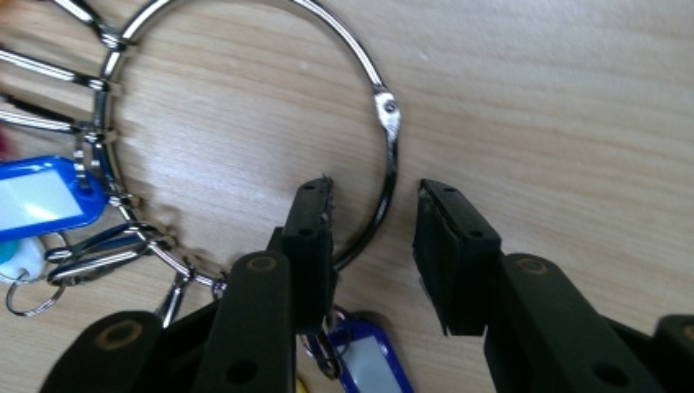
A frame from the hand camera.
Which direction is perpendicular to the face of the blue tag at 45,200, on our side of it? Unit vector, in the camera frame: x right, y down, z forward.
[0.11, 0.24, -0.96]

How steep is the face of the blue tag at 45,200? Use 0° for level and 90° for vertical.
8°

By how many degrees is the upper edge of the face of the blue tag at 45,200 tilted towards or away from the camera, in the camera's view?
17° towards the camera

